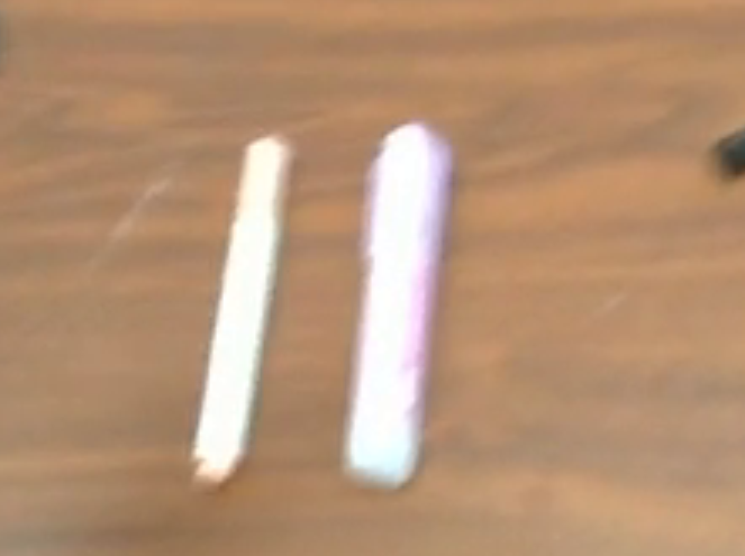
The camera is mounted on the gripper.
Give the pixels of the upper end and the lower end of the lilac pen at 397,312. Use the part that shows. 416,125 and 379,487
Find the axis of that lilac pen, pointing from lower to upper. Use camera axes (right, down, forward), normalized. [0.09, -0.86, 0.50]
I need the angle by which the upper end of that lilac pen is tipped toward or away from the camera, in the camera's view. Away from the camera by 29°
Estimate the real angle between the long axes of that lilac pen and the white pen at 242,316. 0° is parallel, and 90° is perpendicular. 2°
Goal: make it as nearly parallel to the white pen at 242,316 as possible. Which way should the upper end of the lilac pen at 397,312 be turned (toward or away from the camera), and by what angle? 0°
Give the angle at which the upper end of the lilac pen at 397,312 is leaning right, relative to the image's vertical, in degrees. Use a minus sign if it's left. 6
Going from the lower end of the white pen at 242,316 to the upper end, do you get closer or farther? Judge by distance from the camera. Farther
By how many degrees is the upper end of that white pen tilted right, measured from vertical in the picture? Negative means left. 9
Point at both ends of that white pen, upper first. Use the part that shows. 271,135 and 215,486
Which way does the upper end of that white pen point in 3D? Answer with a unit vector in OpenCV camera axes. [0.11, -0.86, 0.49]
